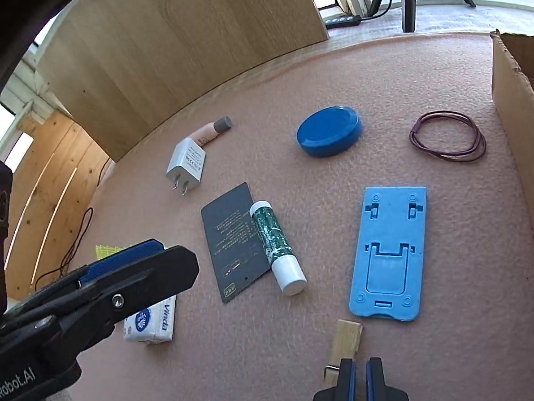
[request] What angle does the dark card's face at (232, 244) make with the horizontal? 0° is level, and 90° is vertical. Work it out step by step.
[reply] Normal (right, down, forward): x=-0.53, y=-0.54, z=-0.66
Up: x=-0.54, y=-0.54, z=-0.65
Result: 1°.
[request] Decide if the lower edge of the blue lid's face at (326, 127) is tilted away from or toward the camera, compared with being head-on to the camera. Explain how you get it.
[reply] Normal (right, down, forward): x=-0.53, y=-0.51, z=-0.68
Result: Toward.
